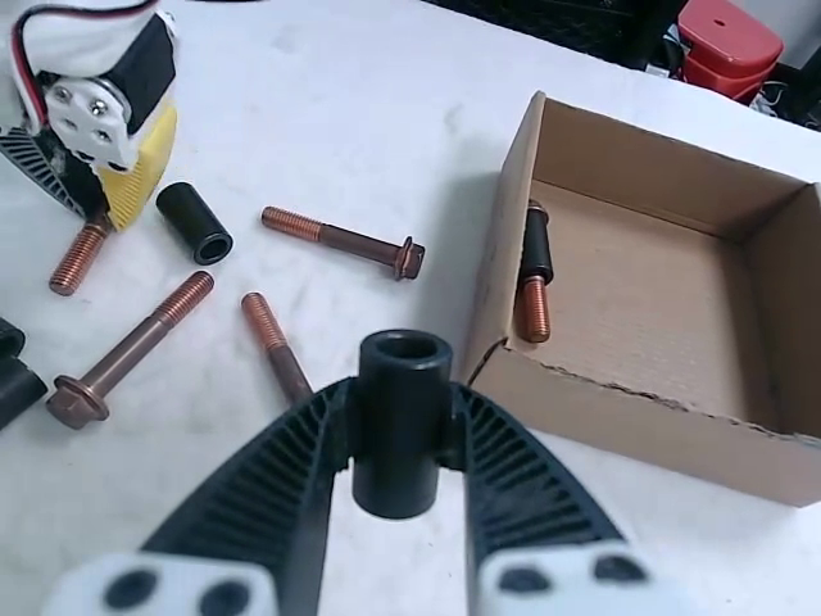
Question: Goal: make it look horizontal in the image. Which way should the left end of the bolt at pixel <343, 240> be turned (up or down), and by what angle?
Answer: Turn it 18° down

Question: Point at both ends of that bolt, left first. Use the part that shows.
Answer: <262, 214> and <421, 265>

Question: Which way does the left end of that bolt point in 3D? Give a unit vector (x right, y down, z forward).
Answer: [-0.95, -0.31, 0.06]

